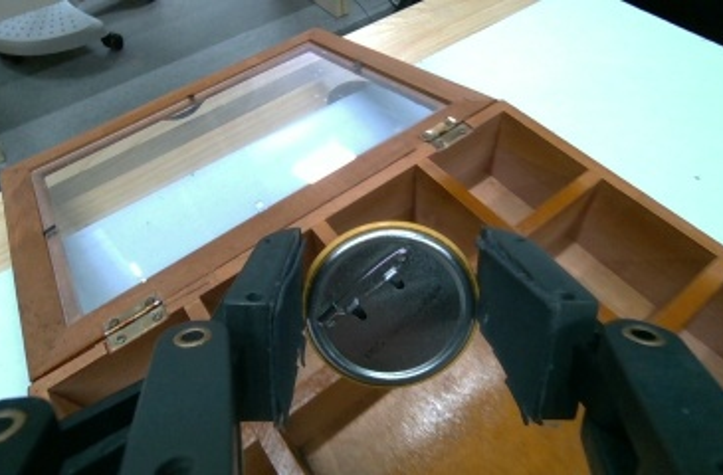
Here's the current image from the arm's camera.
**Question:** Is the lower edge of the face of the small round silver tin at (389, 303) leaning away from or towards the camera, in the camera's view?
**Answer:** Away.

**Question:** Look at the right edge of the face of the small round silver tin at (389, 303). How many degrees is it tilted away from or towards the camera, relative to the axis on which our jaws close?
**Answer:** Towards by 2°.

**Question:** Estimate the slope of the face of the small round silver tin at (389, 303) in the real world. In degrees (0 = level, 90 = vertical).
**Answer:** 39°.

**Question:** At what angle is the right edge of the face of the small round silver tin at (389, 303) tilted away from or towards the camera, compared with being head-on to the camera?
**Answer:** Away by 4°.

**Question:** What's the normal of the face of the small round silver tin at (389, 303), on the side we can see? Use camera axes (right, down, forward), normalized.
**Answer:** (0.00, 0.08, -1.00)

